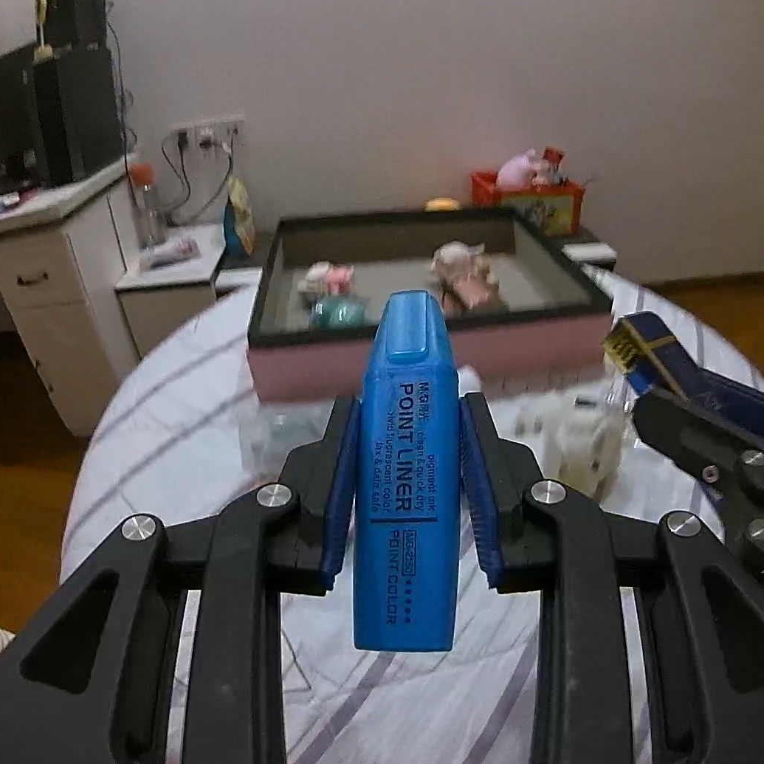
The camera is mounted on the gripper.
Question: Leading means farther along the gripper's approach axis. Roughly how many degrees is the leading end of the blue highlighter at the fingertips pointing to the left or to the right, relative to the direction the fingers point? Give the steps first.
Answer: Ends: upper x=413, y=290; lower x=402, y=652
Axis, lower to upper (right, down, forward): x=0.06, y=-0.89, z=0.46
Fingers: x=0.03, y=-0.45, z=0.89
Result: To the right by 3 deg.

